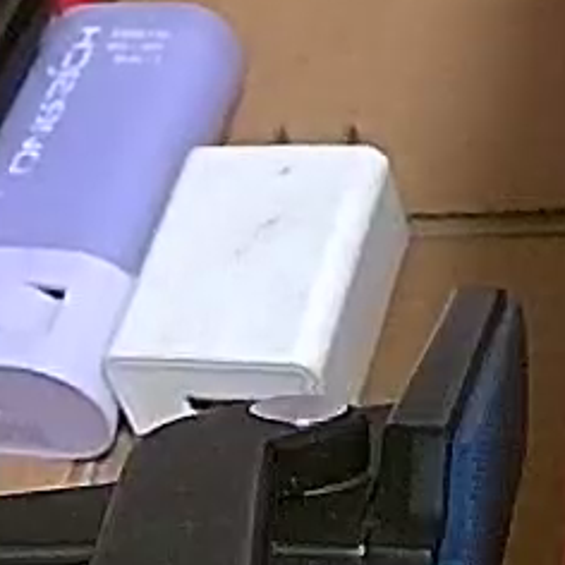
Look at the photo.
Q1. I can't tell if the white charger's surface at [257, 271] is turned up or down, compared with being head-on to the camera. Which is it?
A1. Up

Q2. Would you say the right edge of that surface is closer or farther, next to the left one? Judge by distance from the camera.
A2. Closer

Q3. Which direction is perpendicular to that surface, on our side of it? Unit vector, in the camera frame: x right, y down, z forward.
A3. (-0.24, -0.68, -0.69)

